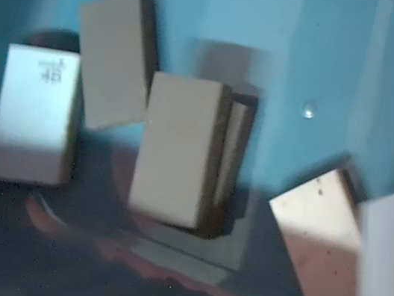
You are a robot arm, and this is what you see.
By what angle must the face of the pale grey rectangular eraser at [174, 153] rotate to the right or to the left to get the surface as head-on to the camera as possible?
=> Turn it right by 30°.
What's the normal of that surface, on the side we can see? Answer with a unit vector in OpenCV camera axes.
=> x=-0.46, y=-0.07, z=-0.88
